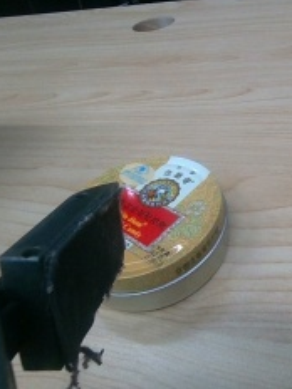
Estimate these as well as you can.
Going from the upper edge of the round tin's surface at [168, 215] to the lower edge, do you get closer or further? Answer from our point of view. Closer
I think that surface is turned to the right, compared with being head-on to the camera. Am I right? No
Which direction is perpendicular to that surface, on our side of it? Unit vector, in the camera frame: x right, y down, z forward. [-0.26, -0.73, -0.64]
